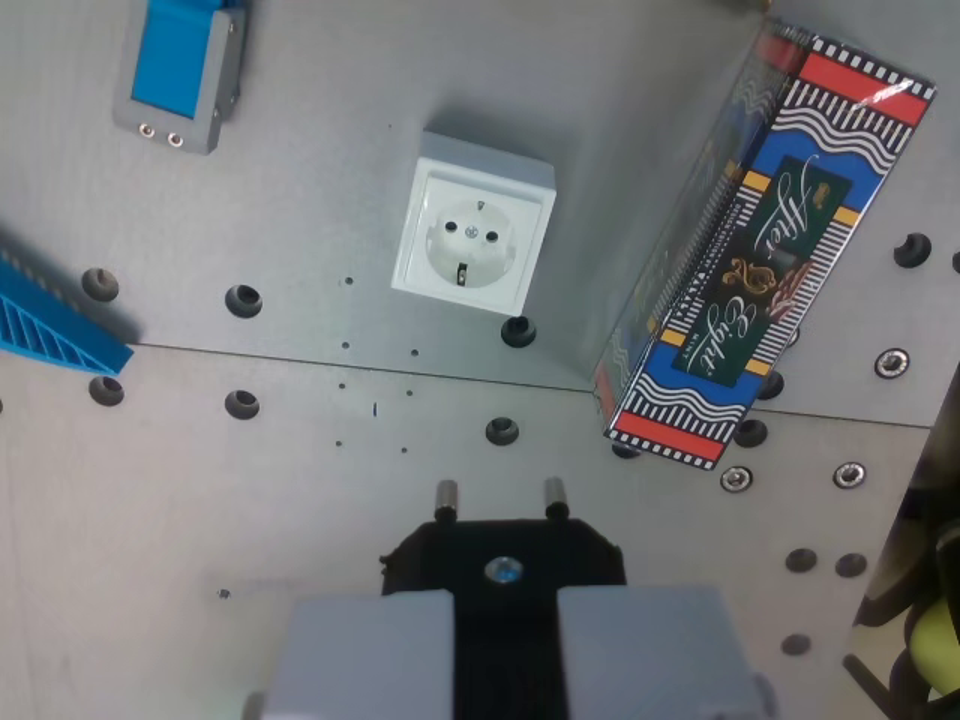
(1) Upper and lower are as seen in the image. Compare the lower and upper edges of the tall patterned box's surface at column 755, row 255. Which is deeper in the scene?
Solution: Lower
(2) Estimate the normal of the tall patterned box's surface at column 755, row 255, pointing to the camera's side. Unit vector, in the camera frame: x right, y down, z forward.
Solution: (0.02, 0.43, -0.90)
